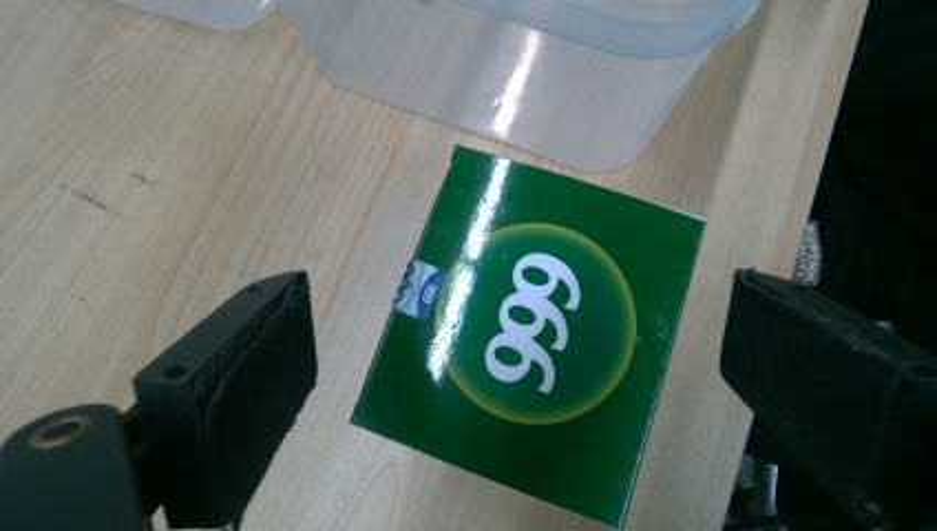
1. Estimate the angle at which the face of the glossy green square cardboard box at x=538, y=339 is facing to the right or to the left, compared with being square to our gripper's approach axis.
Left by 4°.
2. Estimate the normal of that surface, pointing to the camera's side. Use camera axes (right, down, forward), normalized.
(-0.06, -0.21, -0.98)
